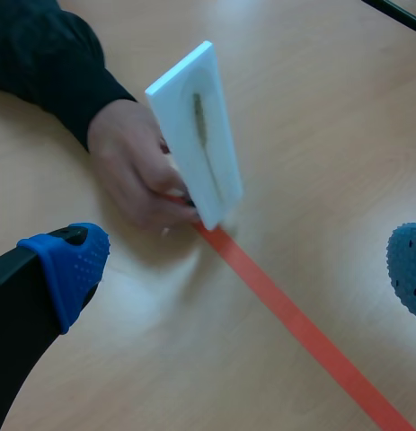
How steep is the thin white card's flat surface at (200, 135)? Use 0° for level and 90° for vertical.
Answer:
73 degrees
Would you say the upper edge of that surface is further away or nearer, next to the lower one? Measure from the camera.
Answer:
Nearer
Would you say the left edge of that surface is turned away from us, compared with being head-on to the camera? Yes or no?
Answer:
No
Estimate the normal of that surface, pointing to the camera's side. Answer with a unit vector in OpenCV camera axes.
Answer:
(0.74, 0.41, -0.53)
